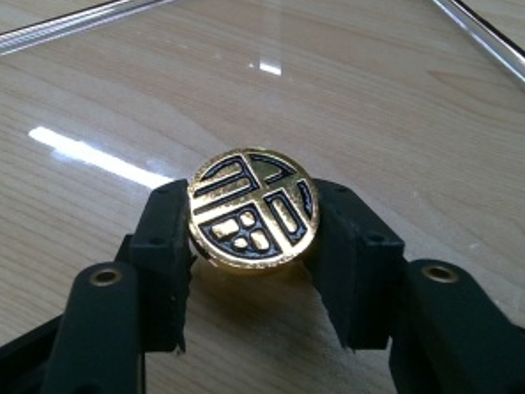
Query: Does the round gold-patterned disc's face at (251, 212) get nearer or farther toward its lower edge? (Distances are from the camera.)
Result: Nearer
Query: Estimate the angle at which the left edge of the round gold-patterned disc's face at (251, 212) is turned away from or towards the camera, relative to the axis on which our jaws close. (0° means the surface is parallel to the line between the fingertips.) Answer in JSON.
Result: {"direction": "away", "degrees": 4}
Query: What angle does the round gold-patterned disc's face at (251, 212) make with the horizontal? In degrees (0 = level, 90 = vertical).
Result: 3 degrees
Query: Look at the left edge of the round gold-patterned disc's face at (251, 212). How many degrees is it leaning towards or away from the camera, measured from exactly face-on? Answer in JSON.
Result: {"direction": "towards", "degrees": 1}
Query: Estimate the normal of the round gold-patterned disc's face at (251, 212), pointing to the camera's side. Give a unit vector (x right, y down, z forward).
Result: (0.04, -0.48, -0.88)
